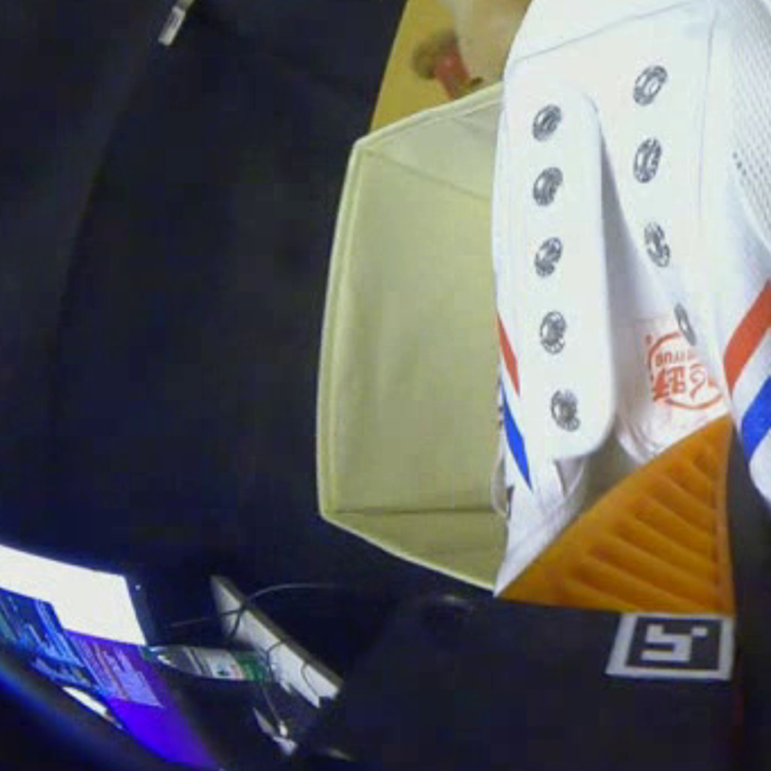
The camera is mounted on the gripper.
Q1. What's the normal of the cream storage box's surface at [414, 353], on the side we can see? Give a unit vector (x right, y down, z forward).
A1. (0.49, 0.03, -0.87)

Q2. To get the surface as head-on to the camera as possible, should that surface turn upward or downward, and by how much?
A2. 0°

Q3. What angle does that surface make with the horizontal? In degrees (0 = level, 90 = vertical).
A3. 89°

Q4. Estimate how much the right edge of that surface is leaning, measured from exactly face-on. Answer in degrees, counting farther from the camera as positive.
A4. 32

